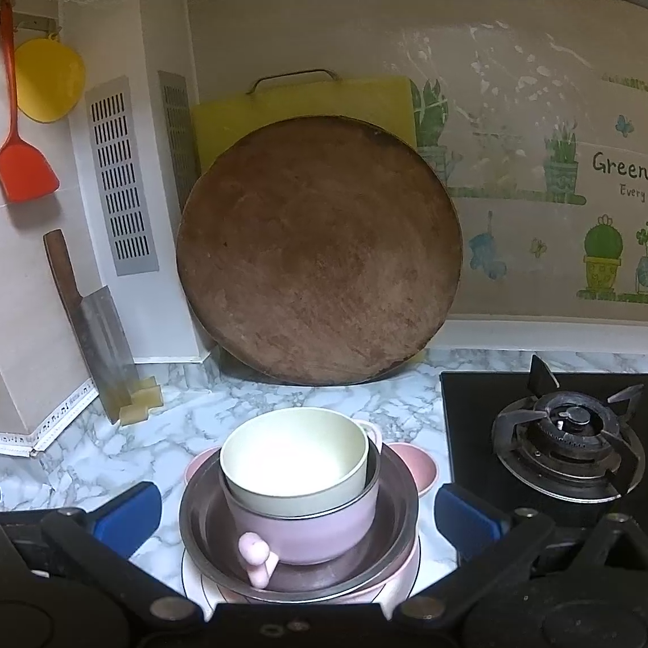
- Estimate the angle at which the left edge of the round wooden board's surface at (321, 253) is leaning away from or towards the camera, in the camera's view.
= 6° away.
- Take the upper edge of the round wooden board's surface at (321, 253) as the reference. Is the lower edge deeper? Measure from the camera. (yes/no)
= Yes.
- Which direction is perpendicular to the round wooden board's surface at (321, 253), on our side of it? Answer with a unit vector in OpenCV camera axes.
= [-0.09, 0.42, -0.90]
